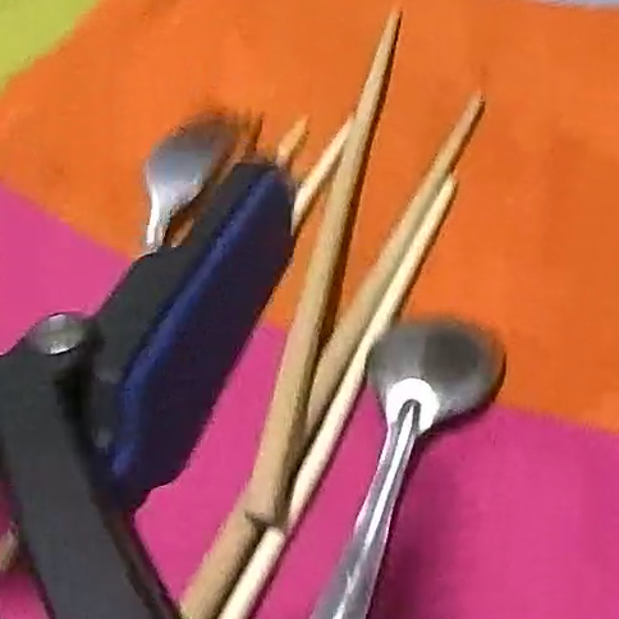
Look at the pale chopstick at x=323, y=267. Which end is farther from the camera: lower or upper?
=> Upper
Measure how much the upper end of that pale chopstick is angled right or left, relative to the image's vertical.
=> Right by 15°
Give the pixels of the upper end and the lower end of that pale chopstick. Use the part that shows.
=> x=397, y=11 and x=262, y=521
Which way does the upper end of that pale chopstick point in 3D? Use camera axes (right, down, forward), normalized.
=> x=0.23, y=-0.80, z=0.56
